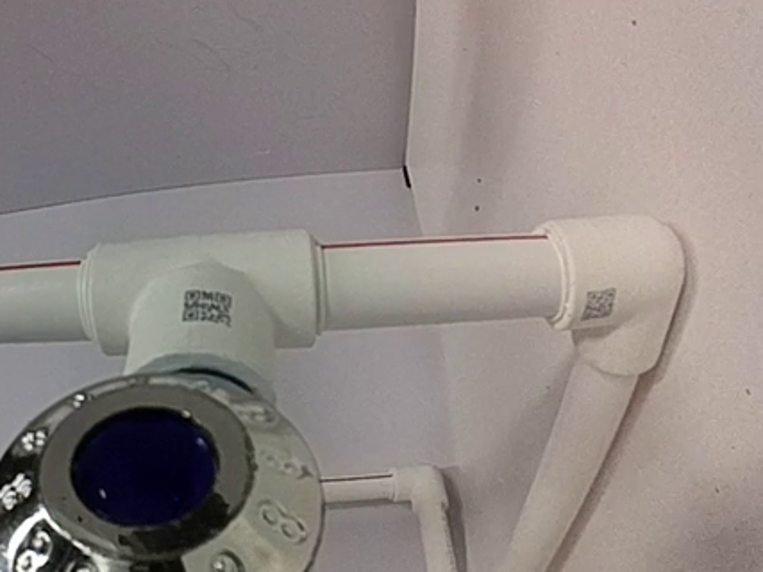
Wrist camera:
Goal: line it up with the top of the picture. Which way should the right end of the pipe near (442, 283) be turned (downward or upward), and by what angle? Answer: turn it down by 4 degrees
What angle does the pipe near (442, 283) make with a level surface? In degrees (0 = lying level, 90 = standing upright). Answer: 86 degrees
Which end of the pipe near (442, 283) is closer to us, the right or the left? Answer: left
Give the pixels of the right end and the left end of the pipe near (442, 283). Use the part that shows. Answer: (562, 274) and (322, 291)
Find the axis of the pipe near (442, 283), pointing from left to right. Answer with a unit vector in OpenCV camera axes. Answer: (0.97, -0.07, 0.22)
